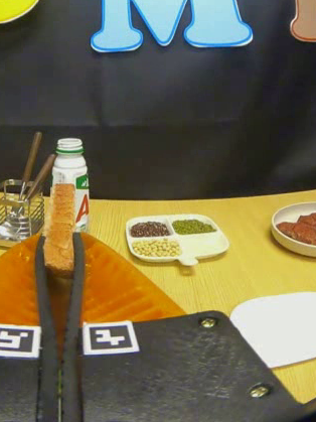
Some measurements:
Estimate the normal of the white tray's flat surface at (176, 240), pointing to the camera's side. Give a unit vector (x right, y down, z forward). (0.07, -0.89, -0.45)
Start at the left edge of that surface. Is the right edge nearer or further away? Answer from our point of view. further away
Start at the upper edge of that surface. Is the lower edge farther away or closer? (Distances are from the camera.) closer
